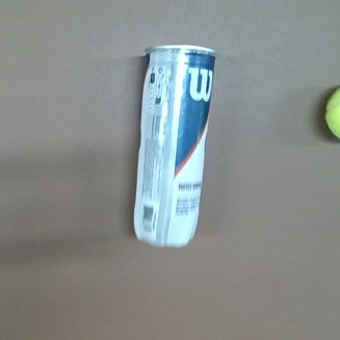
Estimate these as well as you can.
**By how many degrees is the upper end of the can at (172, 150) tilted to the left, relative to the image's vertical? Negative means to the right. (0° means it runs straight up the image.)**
-5

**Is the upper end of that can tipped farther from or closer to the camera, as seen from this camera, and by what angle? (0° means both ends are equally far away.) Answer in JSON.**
{"direction": "closer", "degrees": 6}

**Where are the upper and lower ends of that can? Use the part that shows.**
(181, 45) and (164, 246)

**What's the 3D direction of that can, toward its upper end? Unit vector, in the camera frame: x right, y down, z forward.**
[0.07, -0.99, -0.15]

